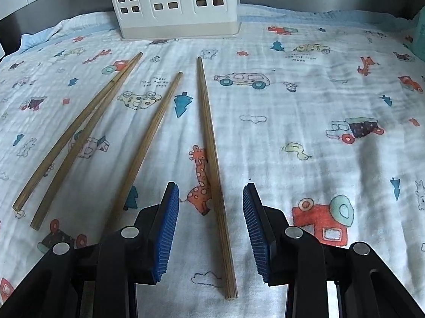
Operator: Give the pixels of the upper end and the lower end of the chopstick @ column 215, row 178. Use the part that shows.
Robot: column 198, row 57 and column 232, row 298
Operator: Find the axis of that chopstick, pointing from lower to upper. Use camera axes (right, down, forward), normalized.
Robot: (-0.11, -0.81, 0.58)
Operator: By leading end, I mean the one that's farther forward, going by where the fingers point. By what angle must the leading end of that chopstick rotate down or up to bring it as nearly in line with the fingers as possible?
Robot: turn it down by 33 deg
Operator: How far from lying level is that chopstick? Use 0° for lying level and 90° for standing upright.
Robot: 1 deg
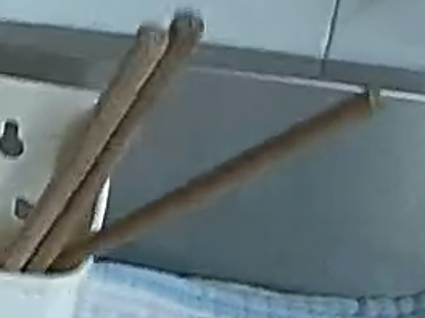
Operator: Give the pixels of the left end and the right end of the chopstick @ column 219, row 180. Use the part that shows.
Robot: column 56, row 263 and column 379, row 92
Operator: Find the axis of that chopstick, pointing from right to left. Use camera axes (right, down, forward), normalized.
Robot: (-0.67, 0.36, 0.65)
